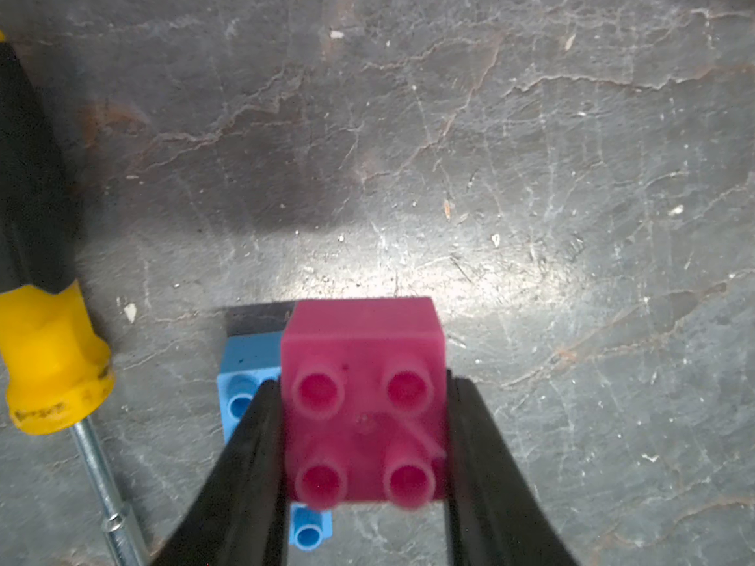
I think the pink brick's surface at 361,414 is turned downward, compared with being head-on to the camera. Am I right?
Yes

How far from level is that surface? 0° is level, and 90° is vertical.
14°

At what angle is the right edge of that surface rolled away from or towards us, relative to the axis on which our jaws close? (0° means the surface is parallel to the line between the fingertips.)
0°

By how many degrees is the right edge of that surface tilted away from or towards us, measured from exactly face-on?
Away by 1°

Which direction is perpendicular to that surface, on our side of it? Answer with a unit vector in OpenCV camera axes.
[0.05, 0.25, -0.97]

